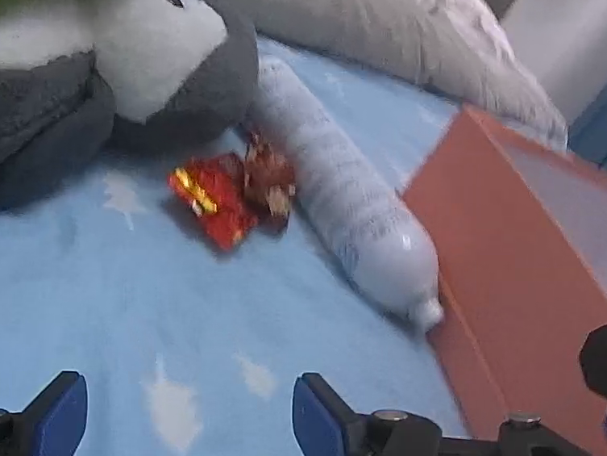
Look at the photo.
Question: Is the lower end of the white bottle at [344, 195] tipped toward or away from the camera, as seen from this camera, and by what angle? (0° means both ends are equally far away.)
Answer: toward the camera by 25 degrees

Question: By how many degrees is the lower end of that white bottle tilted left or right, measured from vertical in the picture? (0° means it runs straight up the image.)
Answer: right by 34 degrees

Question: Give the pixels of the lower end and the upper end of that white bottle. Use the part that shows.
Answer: [431, 329] and [252, 65]

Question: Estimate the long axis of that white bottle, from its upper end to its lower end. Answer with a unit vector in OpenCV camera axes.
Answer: [0.49, 0.78, -0.38]

